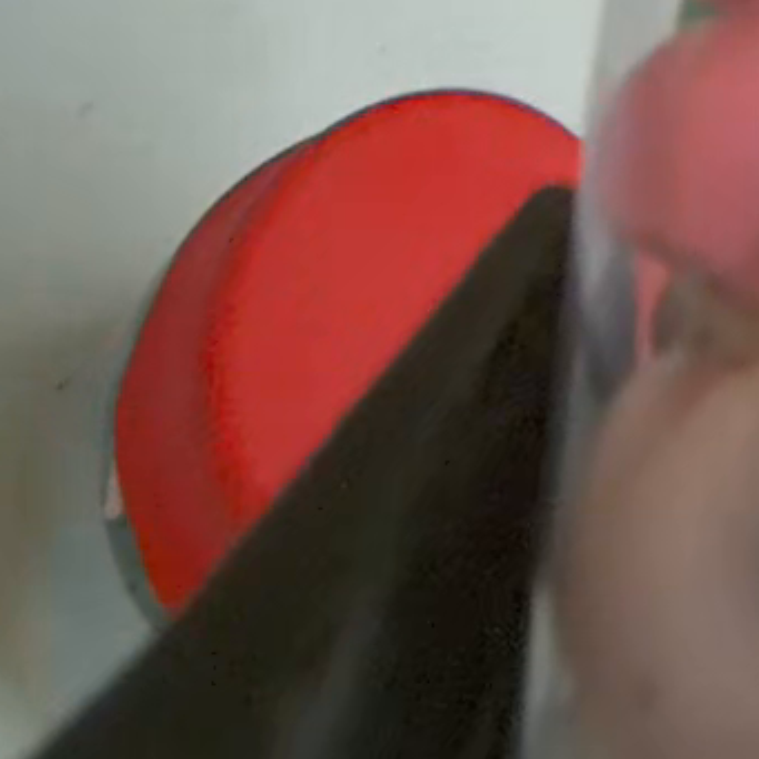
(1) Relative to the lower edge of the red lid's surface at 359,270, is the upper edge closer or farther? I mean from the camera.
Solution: Farther
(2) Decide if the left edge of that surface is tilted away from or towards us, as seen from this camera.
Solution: Towards us
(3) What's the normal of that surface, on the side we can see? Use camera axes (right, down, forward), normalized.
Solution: [0.29, -0.17, -0.94]
